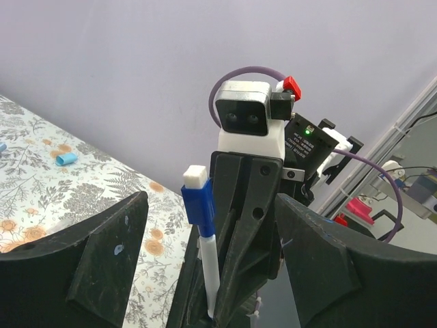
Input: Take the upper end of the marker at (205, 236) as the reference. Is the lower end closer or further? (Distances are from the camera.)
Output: Further.
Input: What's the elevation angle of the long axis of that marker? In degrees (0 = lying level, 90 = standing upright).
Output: 53°.
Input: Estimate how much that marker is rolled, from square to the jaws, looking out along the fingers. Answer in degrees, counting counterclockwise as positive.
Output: 7
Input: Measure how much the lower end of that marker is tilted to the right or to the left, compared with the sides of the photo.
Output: Right by 9°.
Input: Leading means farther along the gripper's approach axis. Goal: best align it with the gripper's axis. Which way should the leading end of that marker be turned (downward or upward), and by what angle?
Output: Turn it down by 67°.
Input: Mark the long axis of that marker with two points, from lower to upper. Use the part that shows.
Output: (218, 317) and (194, 165)
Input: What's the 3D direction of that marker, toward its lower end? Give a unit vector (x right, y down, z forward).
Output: x=0.10, y=0.89, z=0.45
